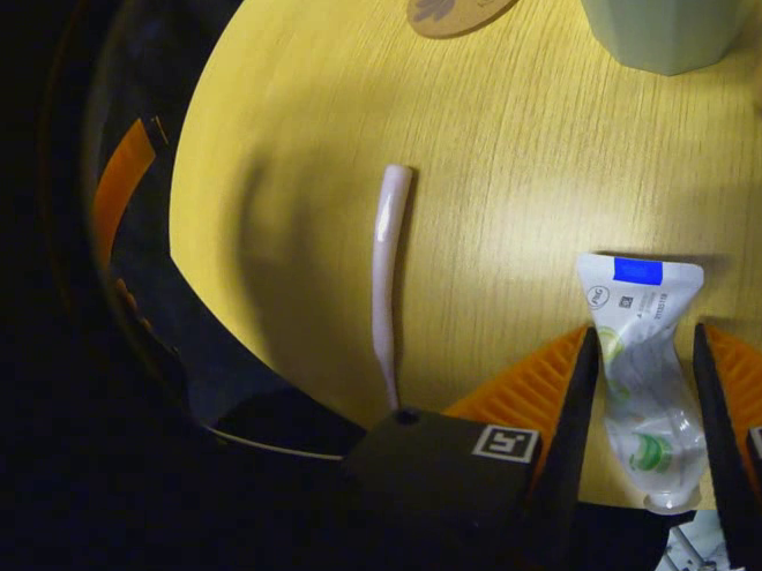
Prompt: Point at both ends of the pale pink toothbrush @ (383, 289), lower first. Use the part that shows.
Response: (394, 412) and (399, 165)

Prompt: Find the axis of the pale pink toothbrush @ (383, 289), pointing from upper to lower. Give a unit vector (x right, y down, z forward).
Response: x=-0.08, y=0.94, z=0.32

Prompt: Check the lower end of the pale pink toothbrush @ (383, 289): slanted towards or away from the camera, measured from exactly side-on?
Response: away

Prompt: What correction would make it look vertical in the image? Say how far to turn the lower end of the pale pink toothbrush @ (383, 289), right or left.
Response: turn it 1° right

